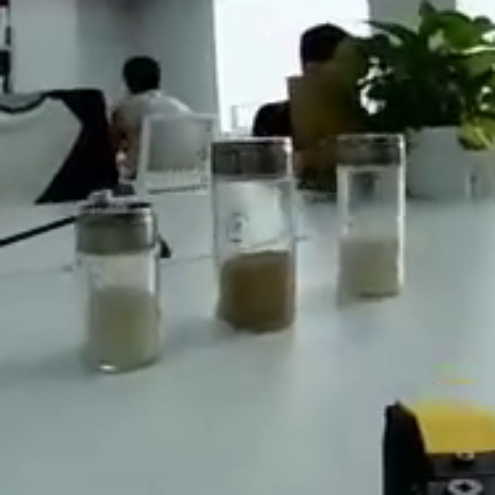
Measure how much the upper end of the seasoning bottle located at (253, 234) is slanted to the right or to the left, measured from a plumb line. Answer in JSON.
{"direction": "left", "degrees": 1}
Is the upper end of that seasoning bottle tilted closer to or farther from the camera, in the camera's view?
Closer.
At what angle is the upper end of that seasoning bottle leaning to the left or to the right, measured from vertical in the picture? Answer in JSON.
{"direction": "left", "degrees": 2}
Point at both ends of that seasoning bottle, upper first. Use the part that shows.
(249, 138) and (255, 329)
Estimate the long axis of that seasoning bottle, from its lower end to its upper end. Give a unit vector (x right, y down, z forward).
x=-0.04, y=-0.98, z=-0.18
